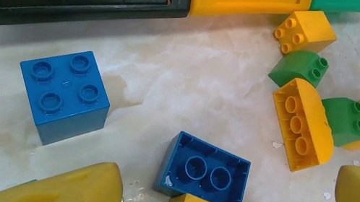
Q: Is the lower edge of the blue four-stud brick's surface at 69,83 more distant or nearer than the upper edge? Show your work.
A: Normal (right, down, forward): x=0.30, y=-0.33, z=-0.89
Result: Nearer.
